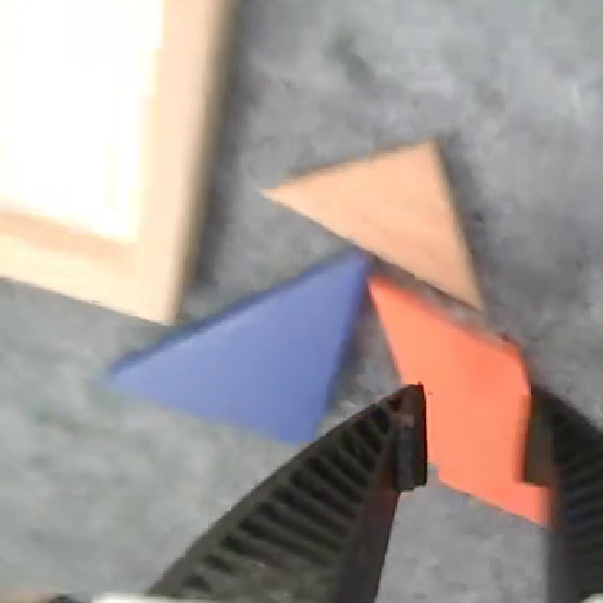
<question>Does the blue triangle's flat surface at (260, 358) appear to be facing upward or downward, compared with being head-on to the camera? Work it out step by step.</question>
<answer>Normal (right, down, forward): x=-0.22, y=0.42, z=-0.88
Result: downward</answer>
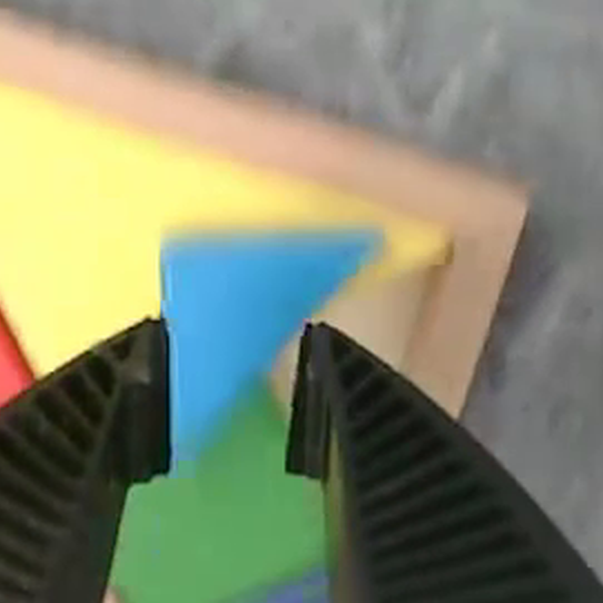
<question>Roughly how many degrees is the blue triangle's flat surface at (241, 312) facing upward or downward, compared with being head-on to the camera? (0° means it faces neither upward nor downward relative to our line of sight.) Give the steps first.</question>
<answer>Normal (right, down, forward): x=0.10, y=0.18, z=-0.98
Result: 11 deg downward</answer>
